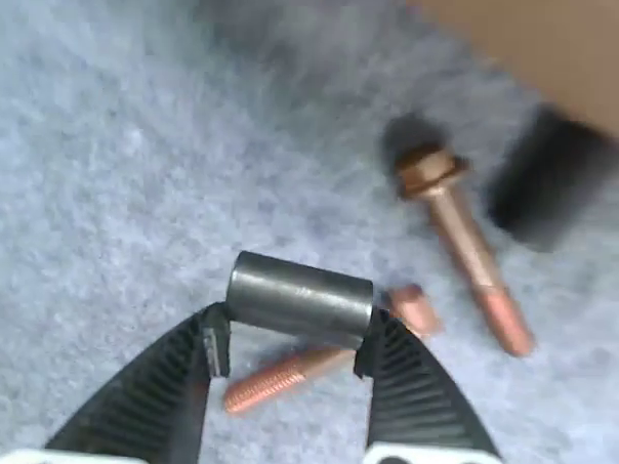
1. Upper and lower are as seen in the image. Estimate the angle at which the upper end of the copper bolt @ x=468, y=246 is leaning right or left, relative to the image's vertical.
left by 27 degrees
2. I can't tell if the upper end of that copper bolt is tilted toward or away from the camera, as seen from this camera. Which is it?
toward
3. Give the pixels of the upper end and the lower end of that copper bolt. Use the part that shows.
x=418, y=147 and x=524, y=355
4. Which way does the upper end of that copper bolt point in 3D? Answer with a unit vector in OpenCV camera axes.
[-0.50, -0.83, -0.23]
